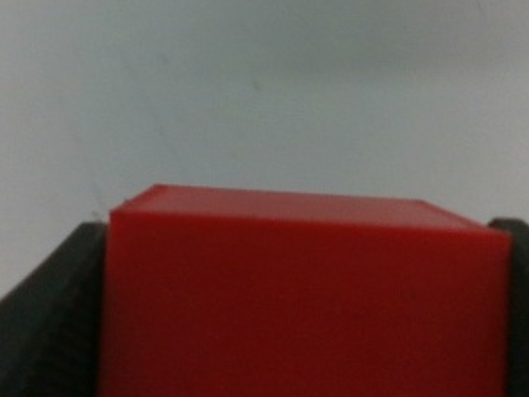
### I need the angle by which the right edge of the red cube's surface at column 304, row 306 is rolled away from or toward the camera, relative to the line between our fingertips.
Away from the camera by 3°

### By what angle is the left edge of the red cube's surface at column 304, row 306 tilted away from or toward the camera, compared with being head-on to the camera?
Toward the camera by 7°

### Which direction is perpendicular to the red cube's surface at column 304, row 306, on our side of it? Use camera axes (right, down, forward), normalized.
x=0.07, y=0.04, z=-1.00

